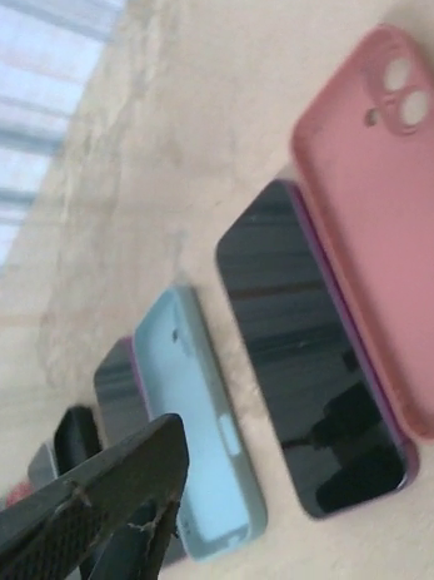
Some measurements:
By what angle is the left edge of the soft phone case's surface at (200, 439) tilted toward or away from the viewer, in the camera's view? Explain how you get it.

Normal (right, down, forward): (-0.85, 0.02, -0.53)
Result: 61° away from the viewer

